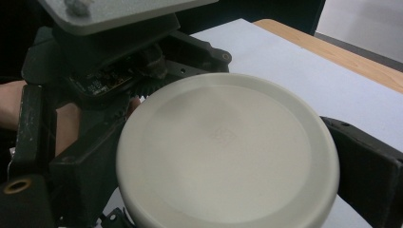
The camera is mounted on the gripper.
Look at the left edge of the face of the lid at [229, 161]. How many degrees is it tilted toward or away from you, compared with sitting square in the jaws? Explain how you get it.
Normal (right, down, forward): (-0.01, -0.67, -0.74)
Line between the fingertips: (1.00, 0.01, 0.01)
Result: away by 1 deg
